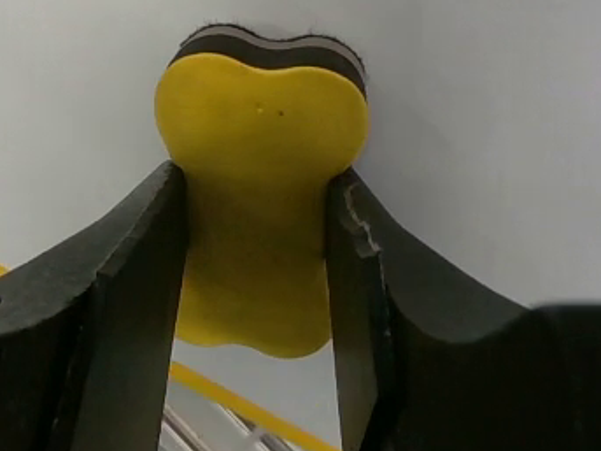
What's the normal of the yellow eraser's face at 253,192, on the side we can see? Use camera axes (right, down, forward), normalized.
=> (-0.06, 0.58, -0.81)
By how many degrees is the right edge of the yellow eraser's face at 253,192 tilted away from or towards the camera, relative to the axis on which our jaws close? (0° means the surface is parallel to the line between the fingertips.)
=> 4 degrees towards
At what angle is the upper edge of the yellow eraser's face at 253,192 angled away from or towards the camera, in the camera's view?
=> 33 degrees towards
